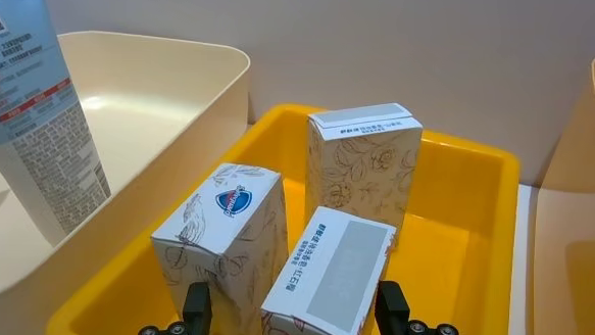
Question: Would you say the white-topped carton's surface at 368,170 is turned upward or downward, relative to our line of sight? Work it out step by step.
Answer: Normal (right, down, forward): [0.28, 0.51, -0.81]
Result: Down.

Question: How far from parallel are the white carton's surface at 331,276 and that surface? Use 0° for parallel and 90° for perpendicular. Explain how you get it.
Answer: Normal (right, down, forward): [0.00, -0.82, -0.57]
Other normal: [0.28, 0.51, -0.81]
Result: 88 deg.

